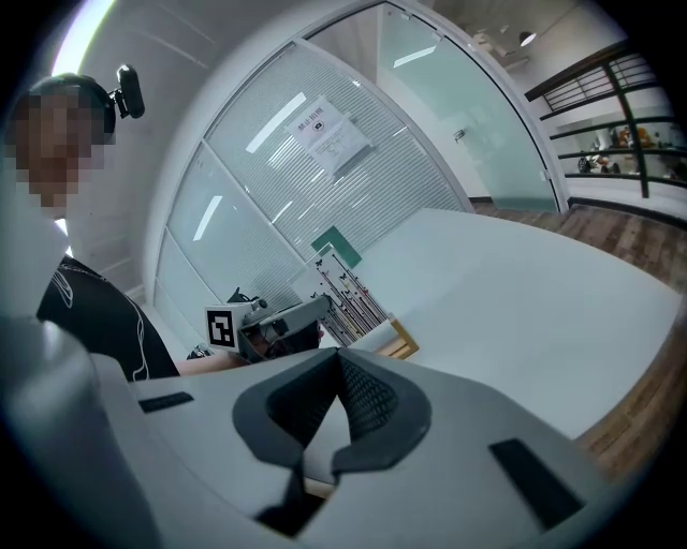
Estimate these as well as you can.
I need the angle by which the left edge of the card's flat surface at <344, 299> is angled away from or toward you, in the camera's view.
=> Away by 4 deg
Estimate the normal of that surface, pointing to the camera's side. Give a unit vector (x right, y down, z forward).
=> x=-0.07, y=0.01, z=-1.00
